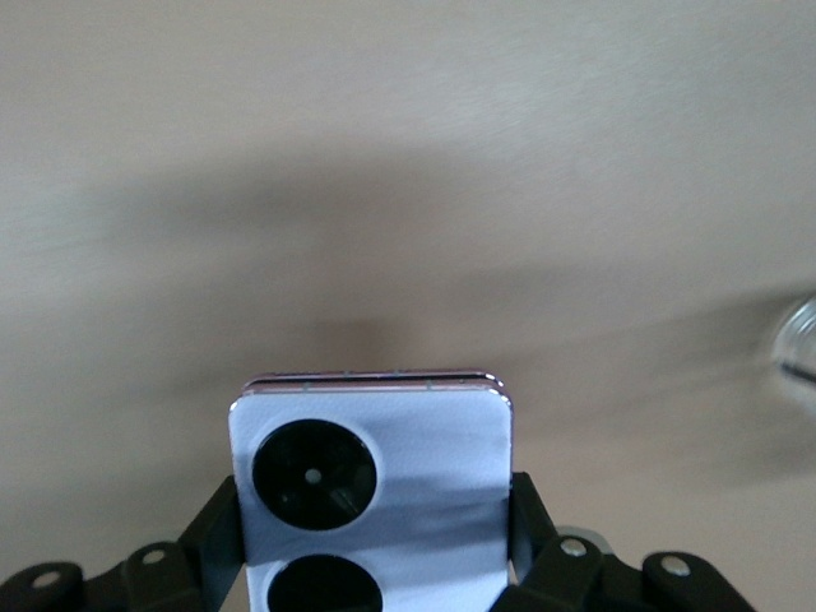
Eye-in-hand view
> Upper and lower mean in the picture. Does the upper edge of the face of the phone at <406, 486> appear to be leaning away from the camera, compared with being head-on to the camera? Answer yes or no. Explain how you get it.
Normal (right, down, forward): (0.00, 0.18, -0.98)
Result: no
